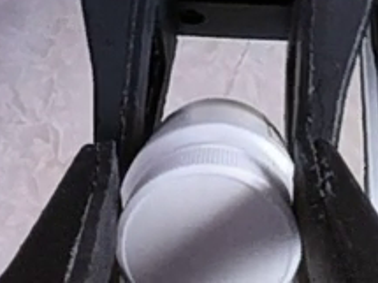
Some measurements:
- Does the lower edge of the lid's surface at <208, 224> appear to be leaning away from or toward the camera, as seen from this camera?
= Away
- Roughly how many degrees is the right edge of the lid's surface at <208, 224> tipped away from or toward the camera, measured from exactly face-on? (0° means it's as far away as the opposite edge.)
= Away by 2 degrees
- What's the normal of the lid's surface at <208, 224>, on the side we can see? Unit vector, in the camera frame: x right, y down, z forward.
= [0.00, 0.26, -0.97]
